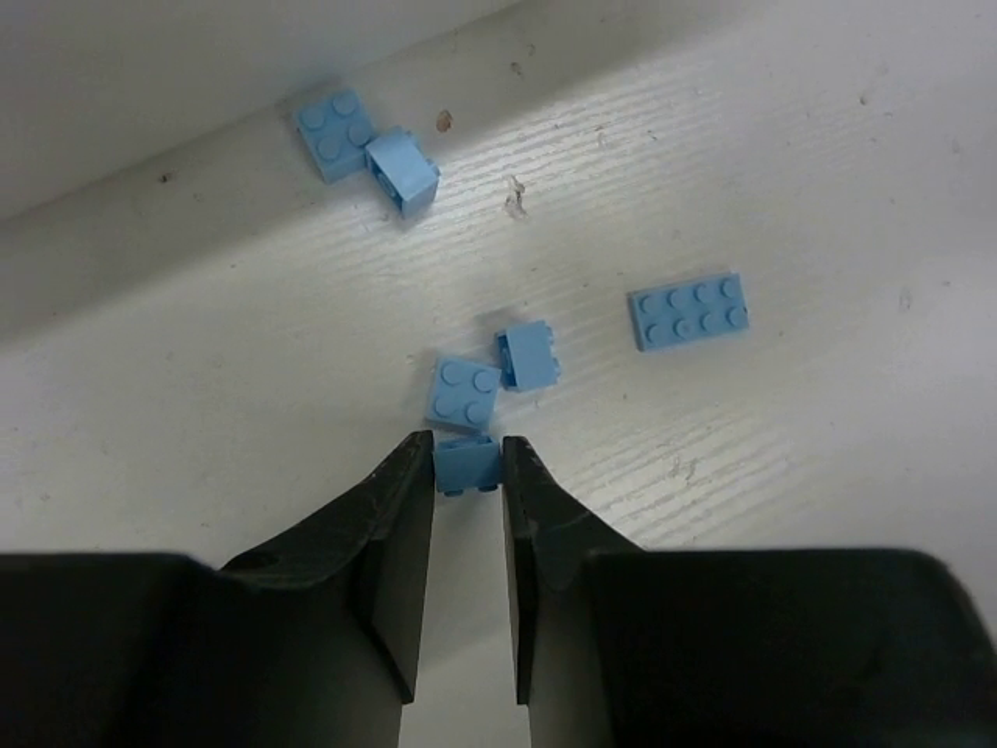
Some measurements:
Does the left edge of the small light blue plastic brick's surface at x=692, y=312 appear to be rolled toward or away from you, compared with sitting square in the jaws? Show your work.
Normal (right, down, forward): [0.17, 0.01, -0.98]
Line between the fingertips: [1.00, -0.01, -0.01]
Result: Toward me.
